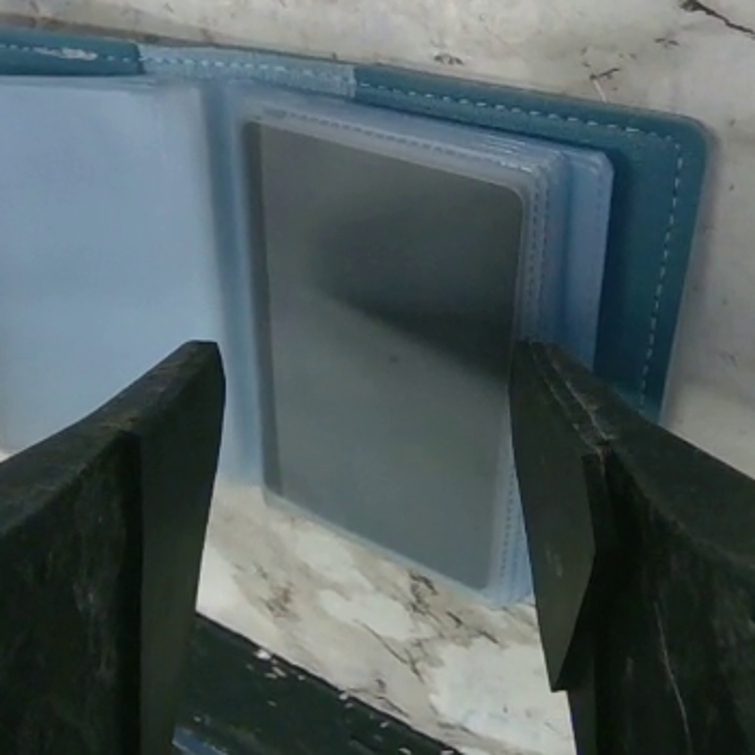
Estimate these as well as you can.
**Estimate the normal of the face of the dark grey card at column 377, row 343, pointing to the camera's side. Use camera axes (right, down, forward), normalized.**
x=-0.51, y=0.51, z=-0.70

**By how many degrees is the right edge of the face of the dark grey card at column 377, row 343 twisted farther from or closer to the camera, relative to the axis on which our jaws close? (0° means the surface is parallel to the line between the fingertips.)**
Closer by 29°.

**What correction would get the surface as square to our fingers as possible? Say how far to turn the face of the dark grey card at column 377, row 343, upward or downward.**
Turn it down by 23°.

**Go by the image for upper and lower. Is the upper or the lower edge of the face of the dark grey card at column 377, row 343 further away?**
Lower.

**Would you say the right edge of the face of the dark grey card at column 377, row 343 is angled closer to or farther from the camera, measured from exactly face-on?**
Closer.

